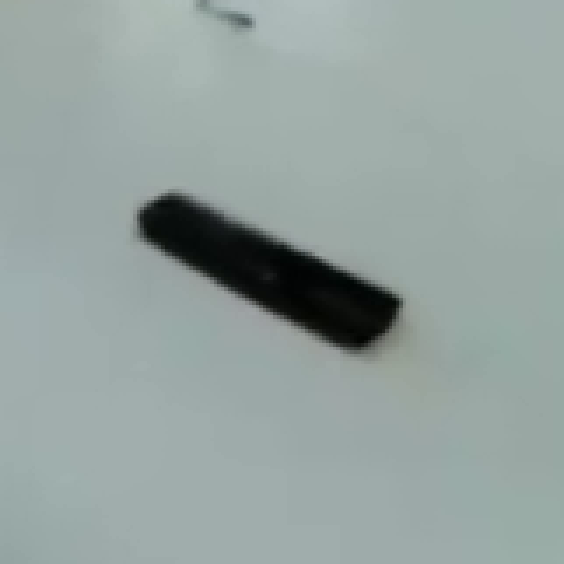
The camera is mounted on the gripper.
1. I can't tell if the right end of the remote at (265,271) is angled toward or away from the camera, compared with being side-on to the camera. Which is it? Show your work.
Ends: right (392,331); left (141,205)
Axis, left to right (right, down, forward): [0.79, 0.40, -0.46]
Result: Toward.
